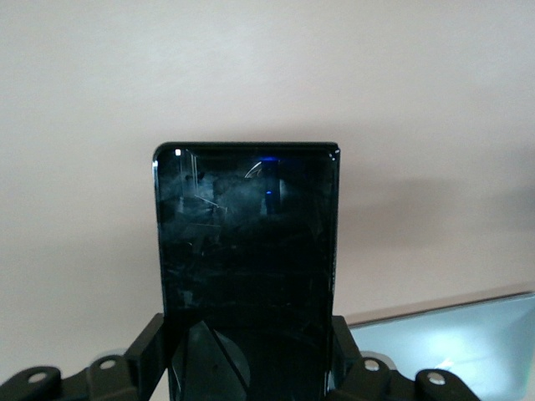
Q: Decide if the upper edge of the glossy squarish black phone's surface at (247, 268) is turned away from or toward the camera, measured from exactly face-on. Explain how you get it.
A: Normal (right, down, forward): x=-0.02, y=0.18, z=-0.98
Result: Toward.
